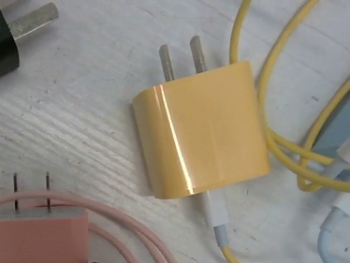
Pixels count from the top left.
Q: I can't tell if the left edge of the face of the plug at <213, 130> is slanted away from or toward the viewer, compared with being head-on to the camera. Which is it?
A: Toward.
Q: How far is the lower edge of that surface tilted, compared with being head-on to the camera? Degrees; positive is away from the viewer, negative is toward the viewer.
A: -7
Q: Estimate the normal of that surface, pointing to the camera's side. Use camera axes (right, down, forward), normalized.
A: x=0.29, y=-0.11, z=-0.95
